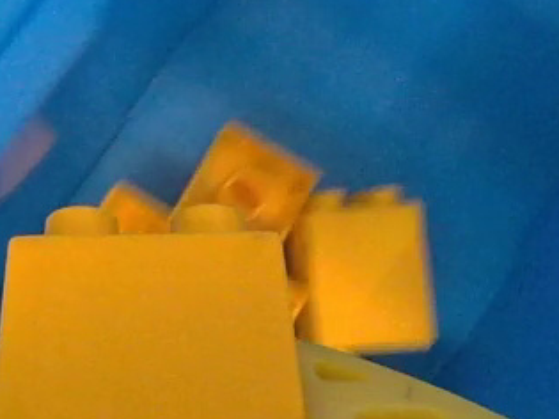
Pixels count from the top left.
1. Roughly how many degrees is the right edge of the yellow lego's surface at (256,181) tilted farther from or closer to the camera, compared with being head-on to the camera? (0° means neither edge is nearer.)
6° farther.
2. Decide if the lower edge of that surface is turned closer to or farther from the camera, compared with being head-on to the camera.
Closer.
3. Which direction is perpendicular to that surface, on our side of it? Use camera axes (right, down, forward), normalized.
[0.12, -0.19, -0.97]
